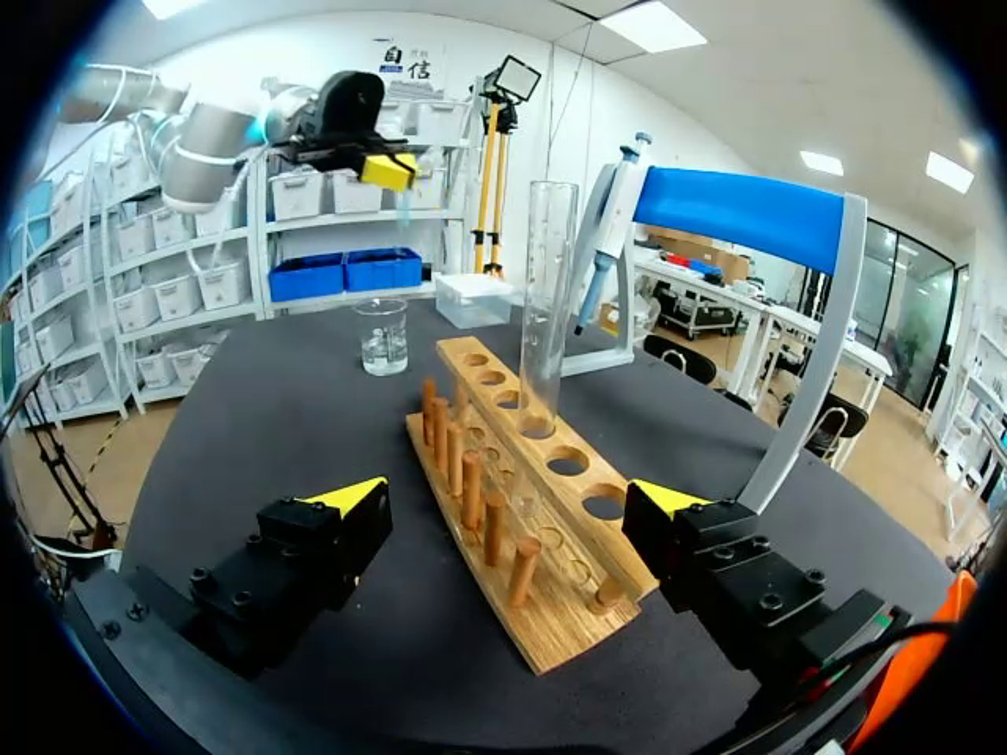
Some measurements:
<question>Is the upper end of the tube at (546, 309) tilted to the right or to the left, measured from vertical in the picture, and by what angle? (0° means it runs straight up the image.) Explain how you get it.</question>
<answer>Ends: upper (555, 182); lower (534, 437)
Result: 5 deg right</answer>
